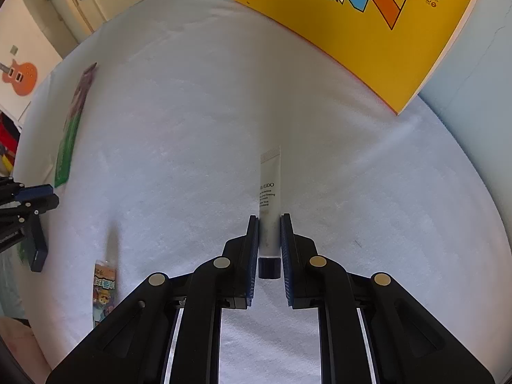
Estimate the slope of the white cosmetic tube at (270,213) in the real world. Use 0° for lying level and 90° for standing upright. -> 11 degrees
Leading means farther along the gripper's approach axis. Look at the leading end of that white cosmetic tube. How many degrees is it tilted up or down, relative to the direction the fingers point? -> 42 degrees up
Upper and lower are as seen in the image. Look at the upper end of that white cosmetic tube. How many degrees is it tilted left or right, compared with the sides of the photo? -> 0 degrees
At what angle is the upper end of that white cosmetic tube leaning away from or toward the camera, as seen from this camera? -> 24 degrees away
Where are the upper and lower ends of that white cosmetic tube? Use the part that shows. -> (269,147) and (270,279)
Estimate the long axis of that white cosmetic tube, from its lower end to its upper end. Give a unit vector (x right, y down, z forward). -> x=0.03, y=-0.89, z=0.46
